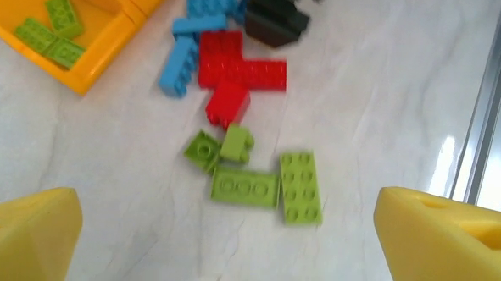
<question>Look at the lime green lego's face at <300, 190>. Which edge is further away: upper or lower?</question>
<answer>Upper</answer>
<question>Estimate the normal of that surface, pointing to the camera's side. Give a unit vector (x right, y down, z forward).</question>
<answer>x=-0.05, y=-0.29, z=-0.96</answer>
